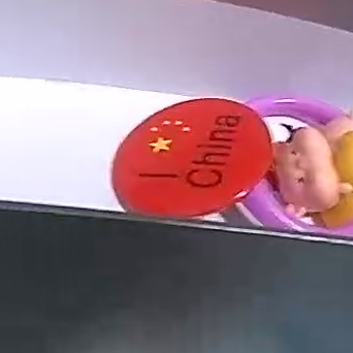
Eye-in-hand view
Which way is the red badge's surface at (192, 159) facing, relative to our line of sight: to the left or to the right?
left
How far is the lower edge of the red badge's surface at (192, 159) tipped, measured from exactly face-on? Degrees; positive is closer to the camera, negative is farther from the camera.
43
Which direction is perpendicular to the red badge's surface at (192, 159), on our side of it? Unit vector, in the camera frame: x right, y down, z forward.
(-0.22, -0.65, -0.73)
